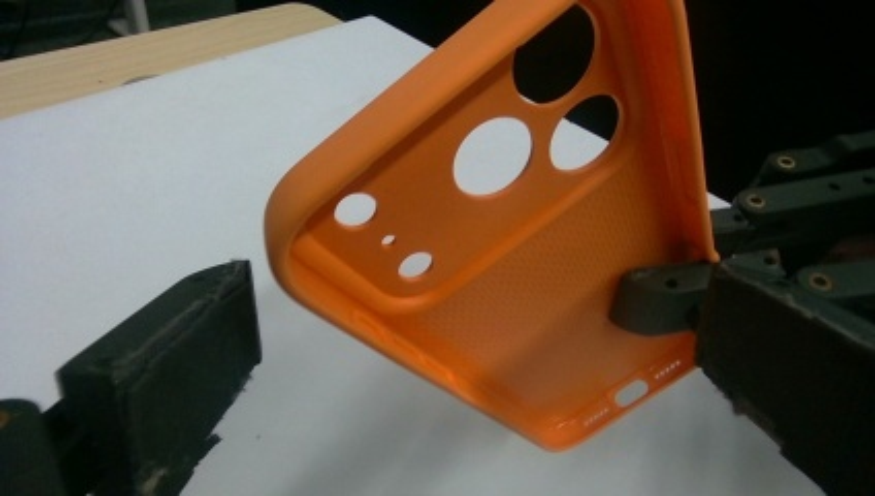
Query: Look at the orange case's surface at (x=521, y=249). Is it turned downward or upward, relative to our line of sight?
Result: down
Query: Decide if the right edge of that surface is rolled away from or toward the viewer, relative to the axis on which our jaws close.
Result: away
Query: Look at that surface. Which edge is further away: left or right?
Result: right
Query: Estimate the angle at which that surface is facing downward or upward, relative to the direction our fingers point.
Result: down by 21 degrees
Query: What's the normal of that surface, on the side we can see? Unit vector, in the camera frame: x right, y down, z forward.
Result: (0.37, 0.58, -0.72)
